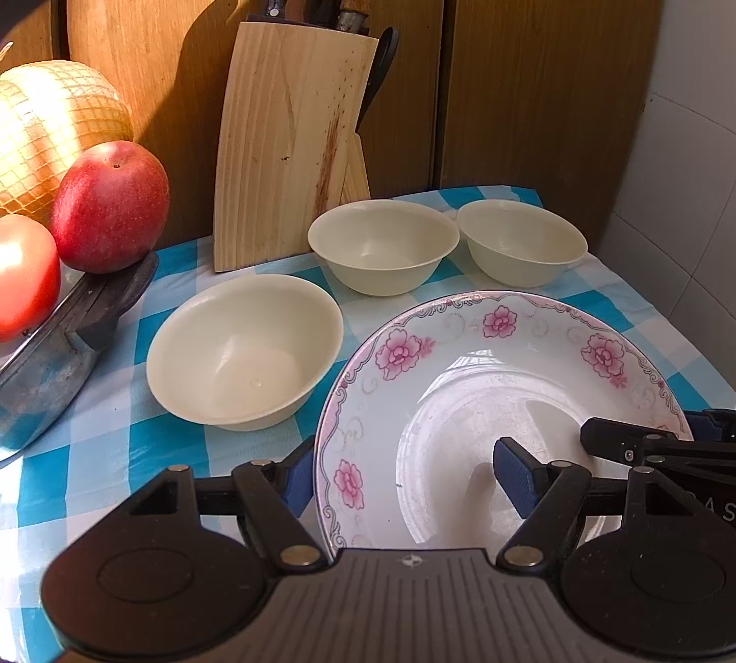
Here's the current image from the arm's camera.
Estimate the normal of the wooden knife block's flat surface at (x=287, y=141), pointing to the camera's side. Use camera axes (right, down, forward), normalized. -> x=0.34, y=0.63, z=-0.70
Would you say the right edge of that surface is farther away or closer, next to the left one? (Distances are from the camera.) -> Farther away
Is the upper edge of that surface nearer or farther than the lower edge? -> Nearer
